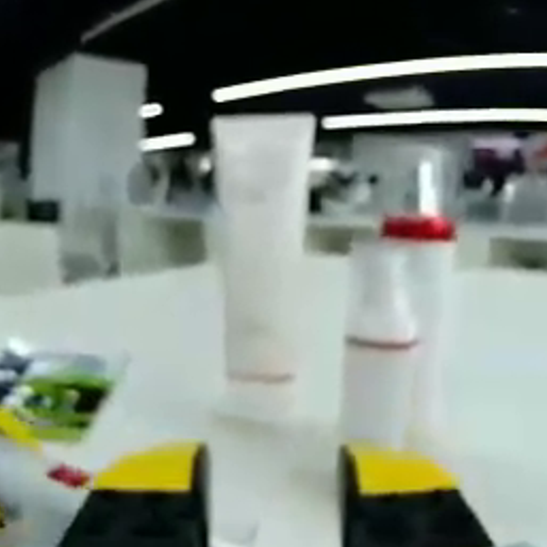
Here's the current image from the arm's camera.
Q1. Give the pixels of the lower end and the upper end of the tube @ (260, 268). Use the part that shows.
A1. (264, 420) and (257, 116)

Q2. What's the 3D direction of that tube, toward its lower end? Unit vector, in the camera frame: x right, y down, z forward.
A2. [0.02, 0.99, 0.15]

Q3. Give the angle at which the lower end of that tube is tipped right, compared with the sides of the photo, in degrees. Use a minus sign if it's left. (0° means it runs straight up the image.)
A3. 1

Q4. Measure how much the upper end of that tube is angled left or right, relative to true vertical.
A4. Left by 1 degree.

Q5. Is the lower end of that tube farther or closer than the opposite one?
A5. Farther.

